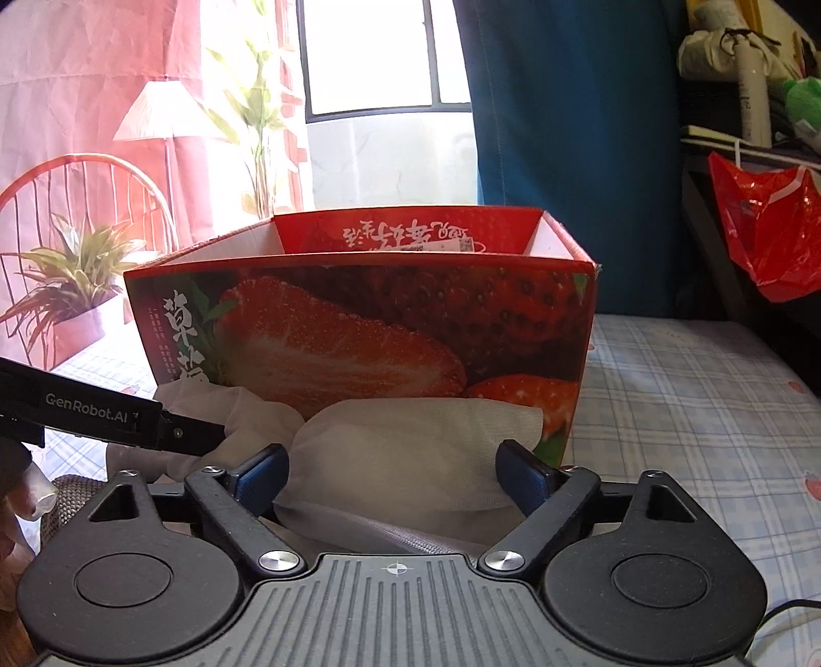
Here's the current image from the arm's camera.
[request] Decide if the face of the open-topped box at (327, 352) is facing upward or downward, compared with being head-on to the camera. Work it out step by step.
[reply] Normal (right, down, forward): (-0.24, 0.42, -0.88)
Result: Down.
